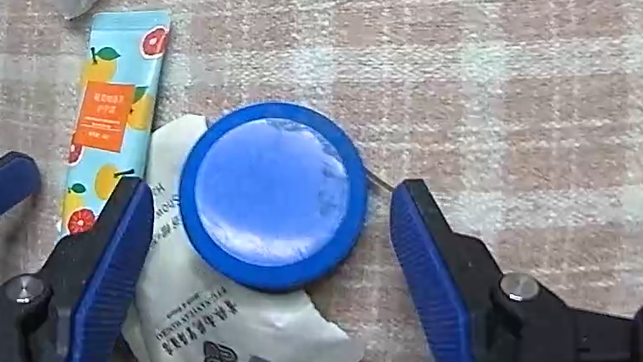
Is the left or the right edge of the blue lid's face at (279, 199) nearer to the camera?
The right edge
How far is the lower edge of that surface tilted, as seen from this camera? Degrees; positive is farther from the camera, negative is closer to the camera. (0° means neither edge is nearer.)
0
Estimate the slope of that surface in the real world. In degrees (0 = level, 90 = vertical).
12 degrees
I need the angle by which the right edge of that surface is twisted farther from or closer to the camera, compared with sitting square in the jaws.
Closer to the camera by 13 degrees
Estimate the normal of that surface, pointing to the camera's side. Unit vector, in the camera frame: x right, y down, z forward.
x=-0.13, y=-0.02, z=-0.99
